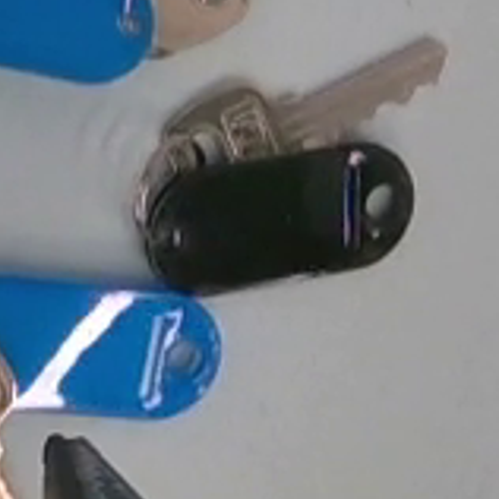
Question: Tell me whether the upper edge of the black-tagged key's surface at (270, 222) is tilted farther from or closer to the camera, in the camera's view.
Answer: closer to the camera

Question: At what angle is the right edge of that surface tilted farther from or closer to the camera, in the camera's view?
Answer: farther from the camera by 30 deg

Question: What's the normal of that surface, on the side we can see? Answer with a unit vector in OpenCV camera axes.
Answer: [0.48, 0.21, -0.85]

